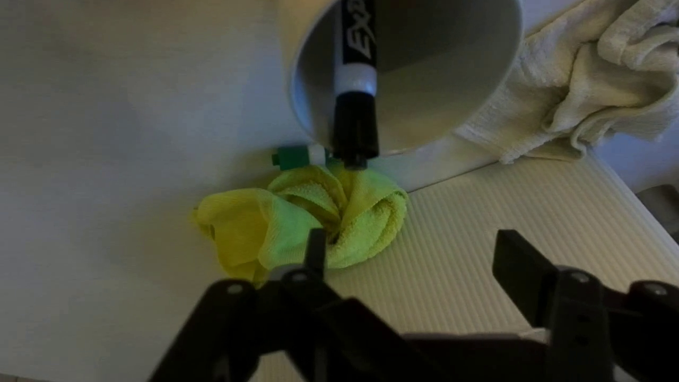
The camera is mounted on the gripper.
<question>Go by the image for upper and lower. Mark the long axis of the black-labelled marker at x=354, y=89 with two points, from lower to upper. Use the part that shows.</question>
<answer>x=354, y=169 and x=355, y=0</answer>
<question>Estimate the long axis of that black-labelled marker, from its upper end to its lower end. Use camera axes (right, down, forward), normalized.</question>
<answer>(-0.02, 0.98, -0.18)</answer>
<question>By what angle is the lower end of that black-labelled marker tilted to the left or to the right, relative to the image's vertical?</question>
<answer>to the left by 1°</answer>
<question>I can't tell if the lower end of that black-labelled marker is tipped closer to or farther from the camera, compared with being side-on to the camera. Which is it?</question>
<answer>closer to the camera</answer>
